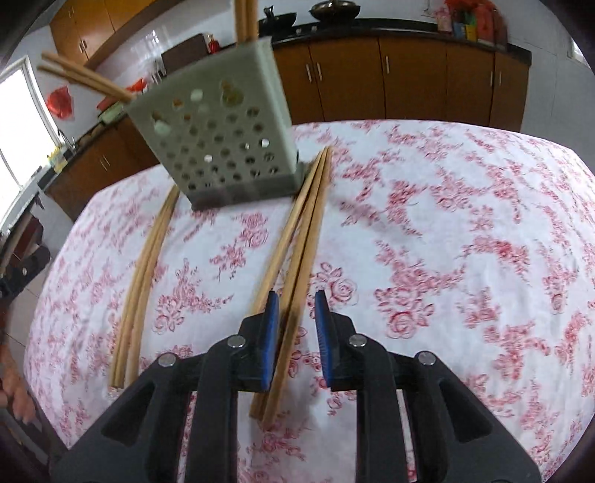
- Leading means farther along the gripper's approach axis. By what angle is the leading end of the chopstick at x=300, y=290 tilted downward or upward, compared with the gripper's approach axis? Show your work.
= Ends: upper x=331, y=148; lower x=266, y=430
Axis, lower to upper (right, down, forward): (0.21, -0.80, 0.56)
Fingers: (-0.01, -0.25, 0.97)
Result: 41 degrees upward
